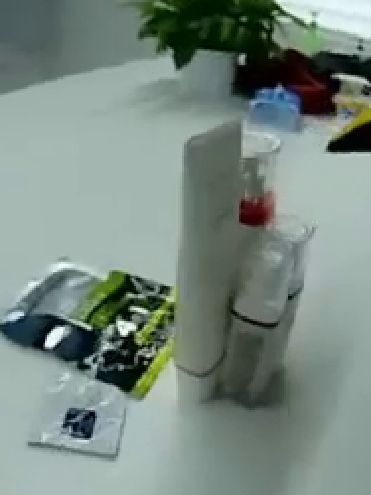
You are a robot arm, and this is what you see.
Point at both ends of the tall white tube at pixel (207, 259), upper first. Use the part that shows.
(216, 118) and (195, 400)
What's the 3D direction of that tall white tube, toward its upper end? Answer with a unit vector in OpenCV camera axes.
(0.03, -0.86, -0.51)
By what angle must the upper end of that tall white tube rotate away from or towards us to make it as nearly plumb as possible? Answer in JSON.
{"turn": "towards", "degrees": 3}
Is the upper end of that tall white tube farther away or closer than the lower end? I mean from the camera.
closer
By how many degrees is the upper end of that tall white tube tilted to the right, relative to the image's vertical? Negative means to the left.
4
